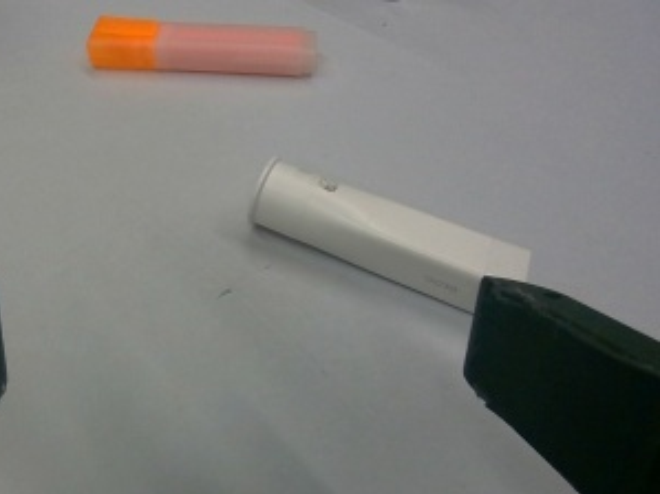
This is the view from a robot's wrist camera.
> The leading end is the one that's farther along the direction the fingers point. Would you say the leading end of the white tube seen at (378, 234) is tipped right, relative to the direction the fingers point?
No
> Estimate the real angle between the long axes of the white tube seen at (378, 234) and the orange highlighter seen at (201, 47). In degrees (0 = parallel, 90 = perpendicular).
21°
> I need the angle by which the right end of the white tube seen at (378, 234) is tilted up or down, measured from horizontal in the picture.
22° down
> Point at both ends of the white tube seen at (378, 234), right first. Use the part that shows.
(519, 290) and (257, 187)
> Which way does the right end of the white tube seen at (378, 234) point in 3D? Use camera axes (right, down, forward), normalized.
x=0.92, y=0.39, z=-0.01
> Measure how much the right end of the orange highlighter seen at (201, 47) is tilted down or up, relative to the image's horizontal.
2° down
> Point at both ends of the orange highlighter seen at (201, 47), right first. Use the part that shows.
(316, 53) and (87, 43)
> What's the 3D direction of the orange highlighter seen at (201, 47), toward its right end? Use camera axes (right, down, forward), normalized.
x=0.98, y=0.09, z=0.17
